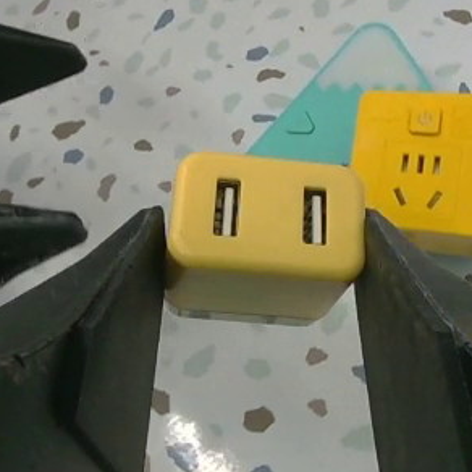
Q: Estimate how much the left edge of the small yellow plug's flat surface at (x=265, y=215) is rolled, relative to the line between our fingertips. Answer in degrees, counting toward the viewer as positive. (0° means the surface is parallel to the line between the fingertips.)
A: 7
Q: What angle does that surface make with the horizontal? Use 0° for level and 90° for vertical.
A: 24°
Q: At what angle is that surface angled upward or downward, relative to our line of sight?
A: up by 20°
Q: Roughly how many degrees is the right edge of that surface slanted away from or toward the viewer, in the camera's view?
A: away by 7°
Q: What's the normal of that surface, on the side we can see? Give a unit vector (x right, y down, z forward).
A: [0.08, -0.32, -0.95]
